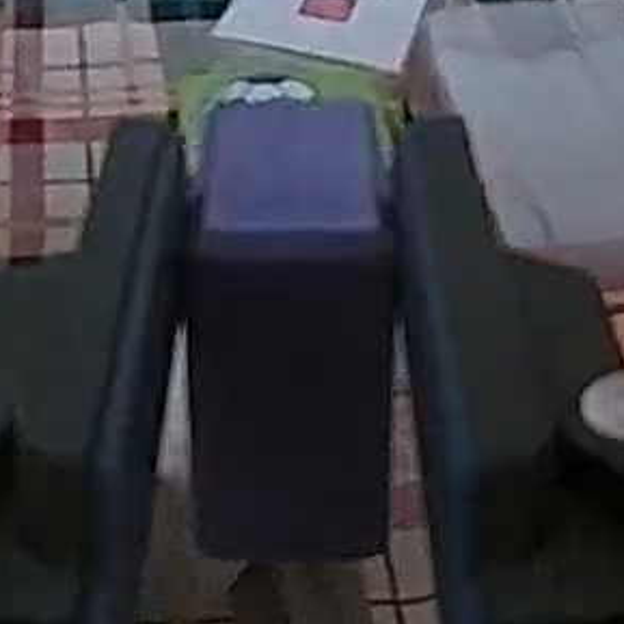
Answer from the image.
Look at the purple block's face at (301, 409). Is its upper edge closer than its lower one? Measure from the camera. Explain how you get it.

Normal (right, down, forward): (0.02, 0.63, -0.78)
Result: Yep

